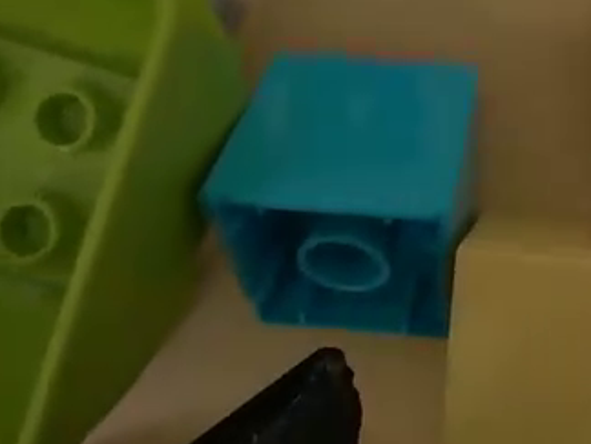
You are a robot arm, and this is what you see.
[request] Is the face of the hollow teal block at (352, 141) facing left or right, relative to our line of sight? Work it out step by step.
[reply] Normal (right, down, forward): x=-0.31, y=-0.48, z=-0.82
Result: Left
